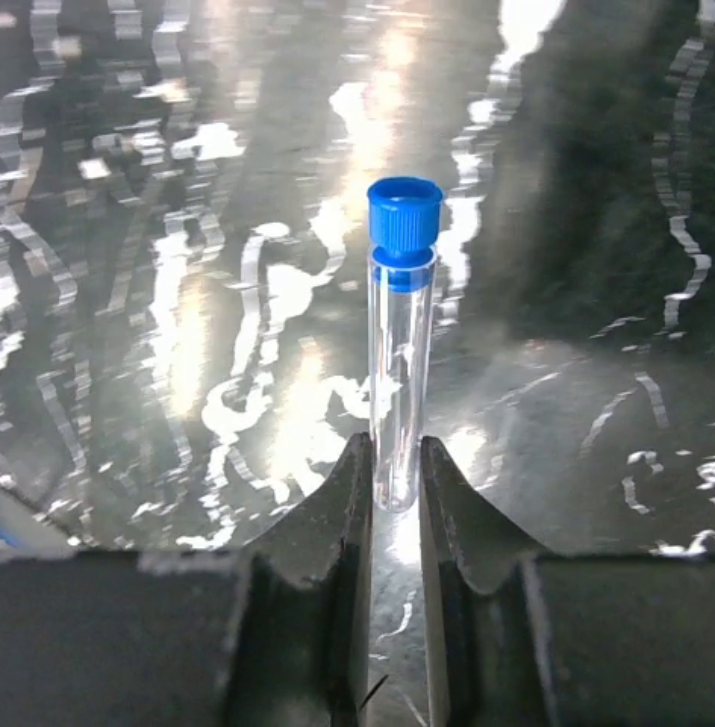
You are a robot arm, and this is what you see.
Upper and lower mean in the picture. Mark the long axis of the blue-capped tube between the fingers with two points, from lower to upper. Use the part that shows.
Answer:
(396, 511) and (406, 177)
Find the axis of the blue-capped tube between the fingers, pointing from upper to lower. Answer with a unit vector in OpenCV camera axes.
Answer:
(0.03, 0.69, 0.73)
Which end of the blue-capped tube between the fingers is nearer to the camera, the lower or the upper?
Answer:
Upper.
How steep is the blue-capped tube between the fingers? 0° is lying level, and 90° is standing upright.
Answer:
12°.
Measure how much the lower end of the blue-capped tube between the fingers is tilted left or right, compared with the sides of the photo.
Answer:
Left by 2°.
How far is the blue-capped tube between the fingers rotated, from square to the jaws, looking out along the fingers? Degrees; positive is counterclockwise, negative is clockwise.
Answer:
-2
